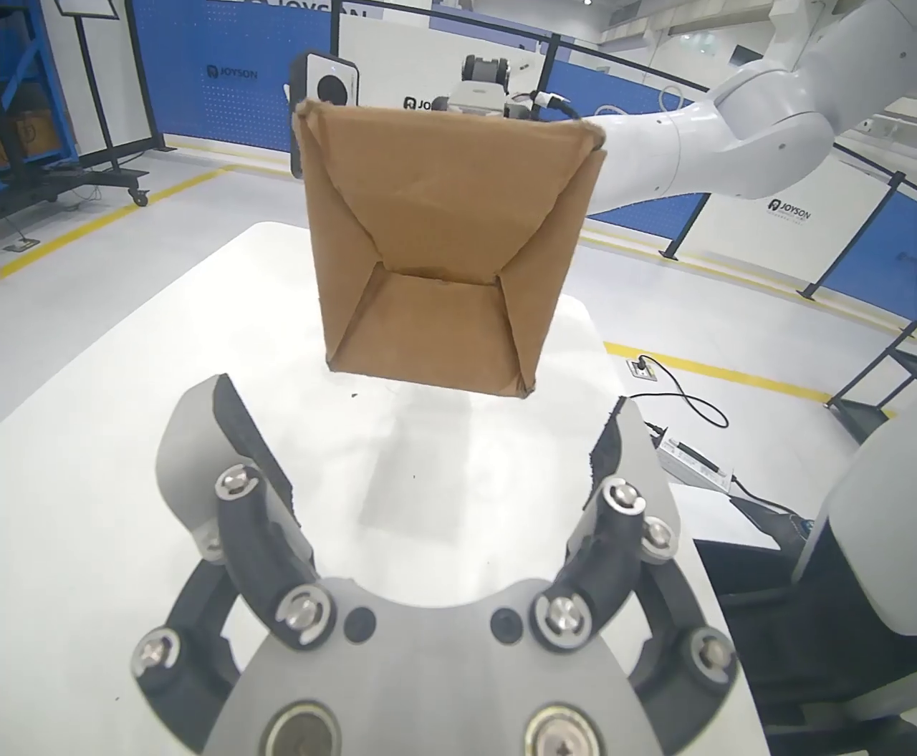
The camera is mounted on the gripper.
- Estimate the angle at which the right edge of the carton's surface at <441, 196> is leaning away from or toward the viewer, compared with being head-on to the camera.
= Toward by 6 degrees
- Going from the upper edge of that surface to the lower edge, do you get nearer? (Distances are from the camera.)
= No
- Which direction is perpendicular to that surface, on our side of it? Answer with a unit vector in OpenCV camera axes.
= [-0.07, 0.69, -0.72]
